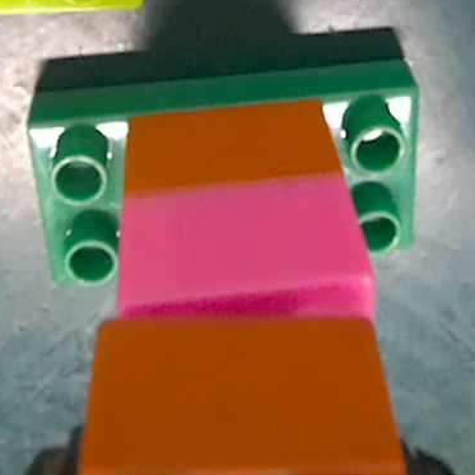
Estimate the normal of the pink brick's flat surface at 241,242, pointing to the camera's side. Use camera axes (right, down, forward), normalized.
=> [-0.01, -0.74, -0.68]
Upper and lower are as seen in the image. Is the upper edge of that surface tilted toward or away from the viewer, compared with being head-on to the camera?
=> Away.
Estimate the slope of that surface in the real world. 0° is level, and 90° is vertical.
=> 87 degrees.
